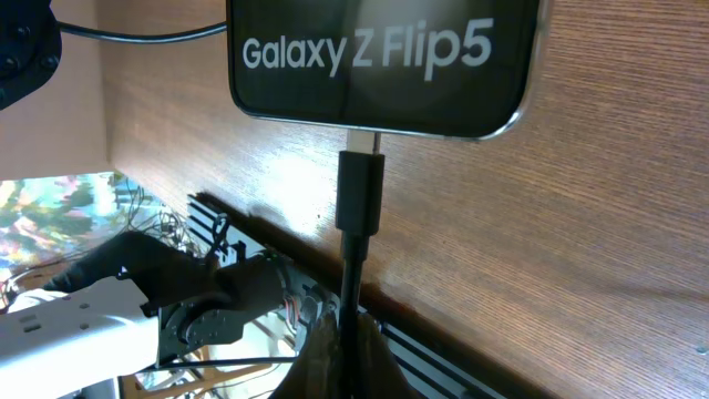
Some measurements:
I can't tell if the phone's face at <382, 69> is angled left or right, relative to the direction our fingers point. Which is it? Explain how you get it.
Normal (right, down, forward): x=-0.56, y=0.21, z=-0.80
Fingers: x=0.00, y=-0.42, z=0.91
Result: Left.
